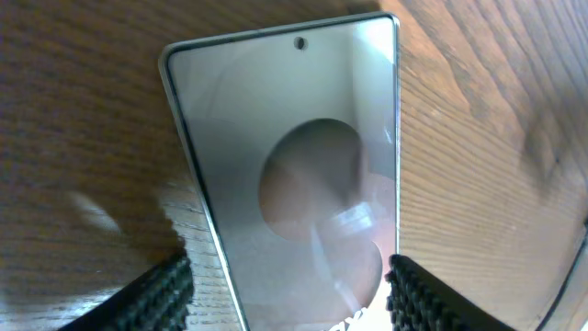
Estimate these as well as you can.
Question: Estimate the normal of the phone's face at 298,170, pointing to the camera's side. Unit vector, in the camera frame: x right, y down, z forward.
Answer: x=0.48, y=0.28, z=-0.83

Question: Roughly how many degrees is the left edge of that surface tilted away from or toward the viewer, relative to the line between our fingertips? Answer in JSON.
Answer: {"direction": "toward", "degrees": 29}

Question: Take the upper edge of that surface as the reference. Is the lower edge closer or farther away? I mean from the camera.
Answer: Farther away

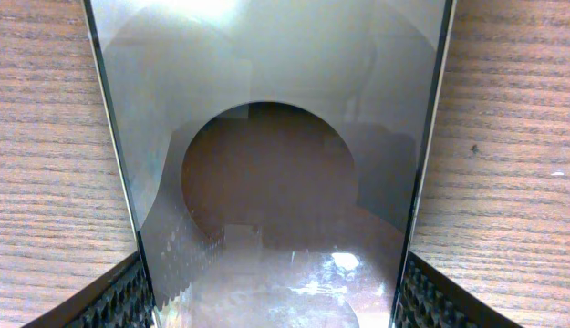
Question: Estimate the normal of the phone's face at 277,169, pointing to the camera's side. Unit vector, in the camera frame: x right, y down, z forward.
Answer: x=-0.01, y=0.38, z=-0.93

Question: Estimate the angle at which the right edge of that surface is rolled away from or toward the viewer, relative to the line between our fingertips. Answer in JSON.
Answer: {"direction": "toward", "degrees": 1}

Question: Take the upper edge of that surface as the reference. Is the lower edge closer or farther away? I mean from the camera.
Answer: Farther away

